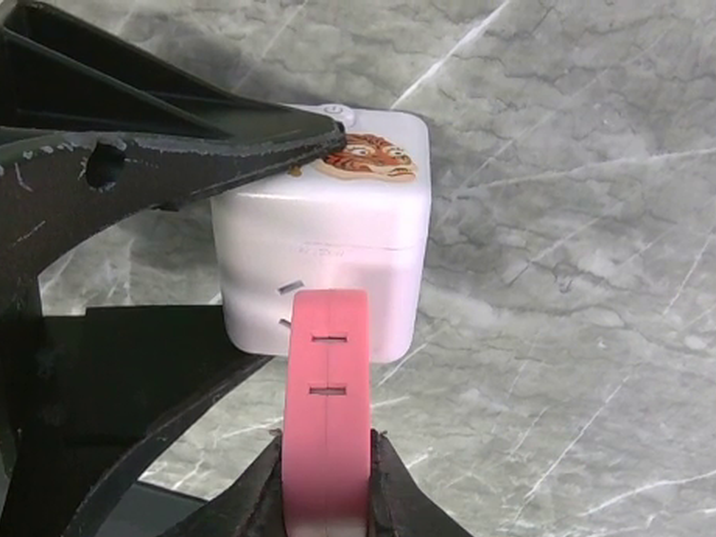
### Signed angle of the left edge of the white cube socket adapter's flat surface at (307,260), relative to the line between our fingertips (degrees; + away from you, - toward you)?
4

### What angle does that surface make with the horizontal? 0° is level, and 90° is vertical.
1 degree

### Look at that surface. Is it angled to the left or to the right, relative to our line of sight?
Left

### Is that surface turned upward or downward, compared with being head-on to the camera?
Down

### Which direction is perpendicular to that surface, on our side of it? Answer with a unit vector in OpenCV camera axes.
(-0.07, 0.55, -0.83)

